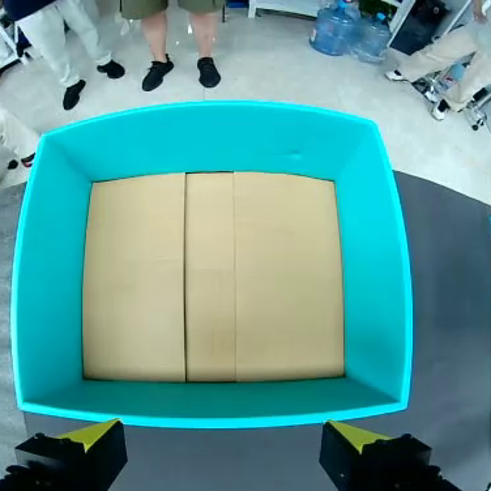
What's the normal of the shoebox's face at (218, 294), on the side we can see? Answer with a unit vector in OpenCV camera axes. (0.09, -0.27, -0.96)
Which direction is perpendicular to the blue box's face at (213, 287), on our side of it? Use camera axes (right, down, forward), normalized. (0.09, -0.27, -0.96)
